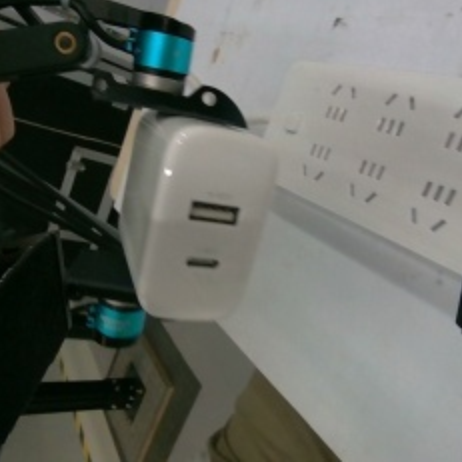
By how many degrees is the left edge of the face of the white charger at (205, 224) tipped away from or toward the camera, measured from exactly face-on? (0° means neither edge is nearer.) 14 degrees toward the camera
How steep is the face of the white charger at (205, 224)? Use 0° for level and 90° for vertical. 74 degrees
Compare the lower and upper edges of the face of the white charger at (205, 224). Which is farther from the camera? the lower edge
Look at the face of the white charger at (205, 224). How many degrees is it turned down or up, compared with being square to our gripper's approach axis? 2 degrees down
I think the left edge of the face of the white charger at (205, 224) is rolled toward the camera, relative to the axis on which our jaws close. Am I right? yes
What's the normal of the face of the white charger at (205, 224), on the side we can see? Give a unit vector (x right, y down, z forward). [0.27, 0.36, -0.89]
